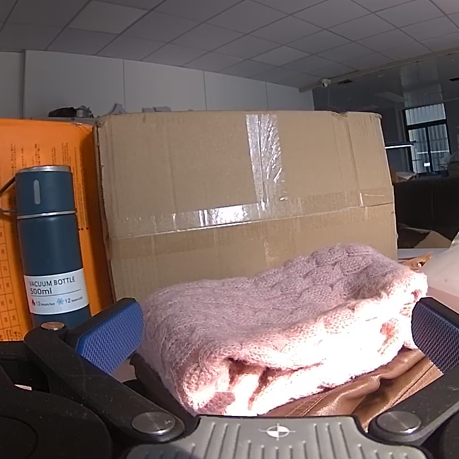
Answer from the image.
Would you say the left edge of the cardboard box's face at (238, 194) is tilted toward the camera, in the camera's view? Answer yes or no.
yes
